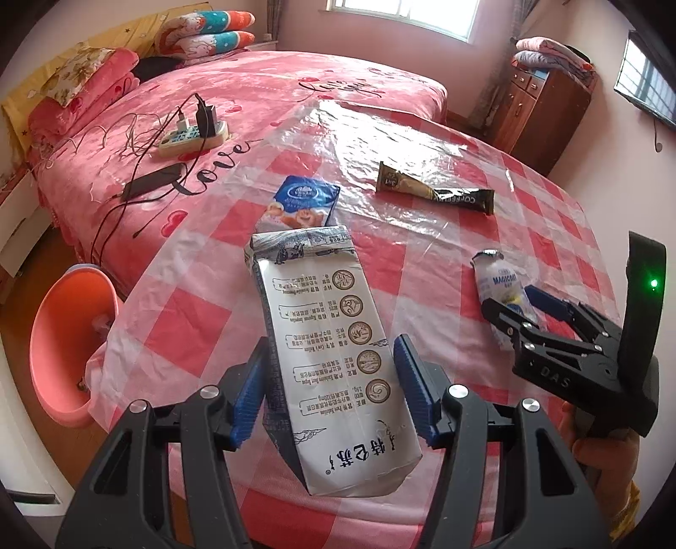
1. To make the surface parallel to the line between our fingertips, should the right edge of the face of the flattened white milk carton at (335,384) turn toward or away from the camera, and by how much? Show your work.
Normal (right, down, forward): x=0.25, y=-0.55, z=-0.80
Line between the fingertips: x=1.00, y=0.01, z=0.03
Result: turn it toward the camera by 13 degrees
